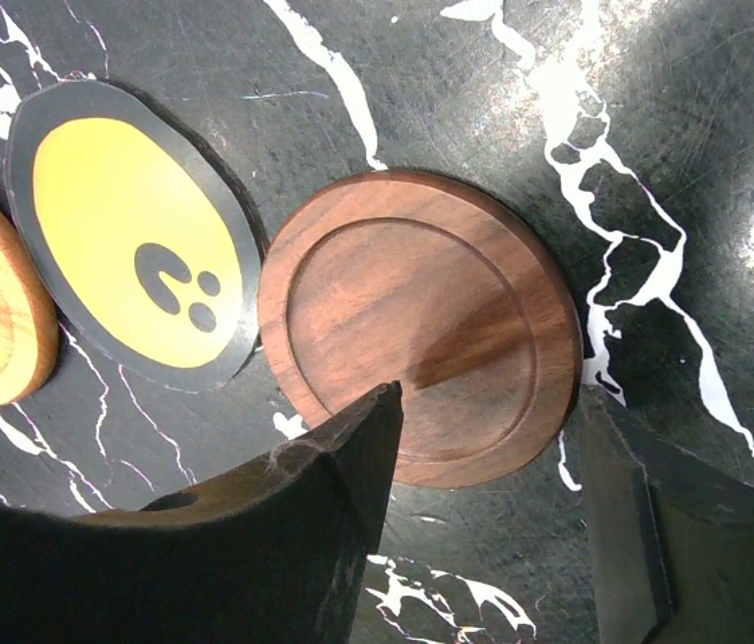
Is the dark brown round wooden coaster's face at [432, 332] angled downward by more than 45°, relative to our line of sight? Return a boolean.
false
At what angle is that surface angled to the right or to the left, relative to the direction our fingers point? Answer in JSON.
{"direction": "left", "degrees": 16}
